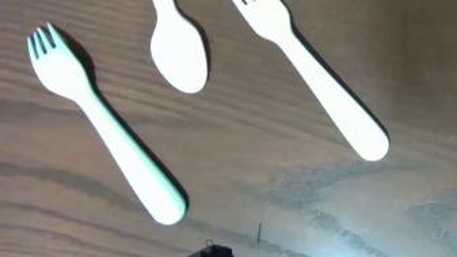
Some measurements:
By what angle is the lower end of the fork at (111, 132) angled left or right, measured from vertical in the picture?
right by 38 deg
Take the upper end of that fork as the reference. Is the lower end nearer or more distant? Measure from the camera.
nearer
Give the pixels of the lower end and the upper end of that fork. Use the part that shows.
(179, 220) and (31, 30)
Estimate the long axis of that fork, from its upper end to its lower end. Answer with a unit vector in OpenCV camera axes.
x=0.56, y=0.80, z=-0.22
